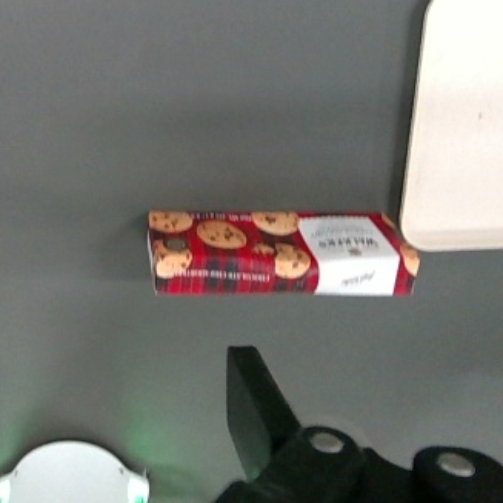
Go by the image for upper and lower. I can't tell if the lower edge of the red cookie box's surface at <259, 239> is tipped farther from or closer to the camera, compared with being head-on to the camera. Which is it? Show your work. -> Normal (right, down, forward): [0.14, -0.81, -0.56]
Result: closer to the camera
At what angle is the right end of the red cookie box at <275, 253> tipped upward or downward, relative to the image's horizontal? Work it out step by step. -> Ends: right <418, 256>; left <148, 251>
Result: downward by 1 deg
